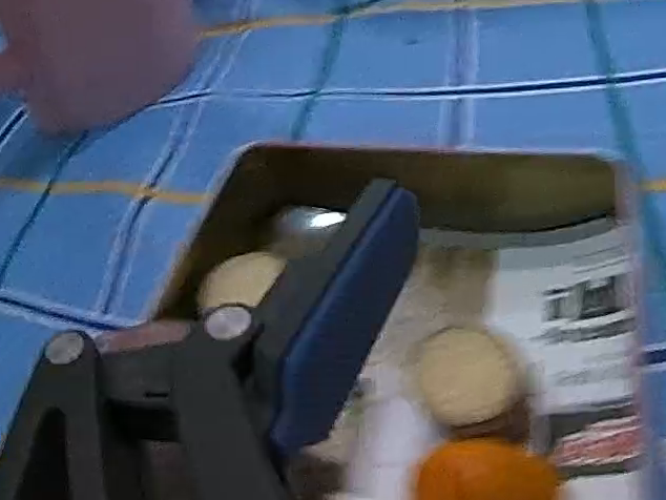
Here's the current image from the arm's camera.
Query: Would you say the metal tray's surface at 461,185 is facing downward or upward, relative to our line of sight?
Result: Downward.
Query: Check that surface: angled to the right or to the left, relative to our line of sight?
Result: To the left.
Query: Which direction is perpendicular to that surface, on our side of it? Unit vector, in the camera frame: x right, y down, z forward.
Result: x=-0.31, y=0.79, z=-0.53
